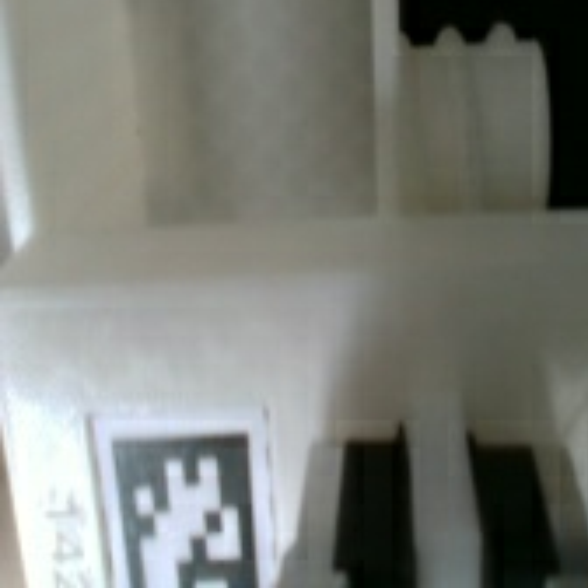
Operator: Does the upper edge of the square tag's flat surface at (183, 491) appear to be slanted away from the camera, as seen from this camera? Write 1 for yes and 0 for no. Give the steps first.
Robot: Normal (right, down, forward): [-0.13, 0.42, -0.90]
Result: 0
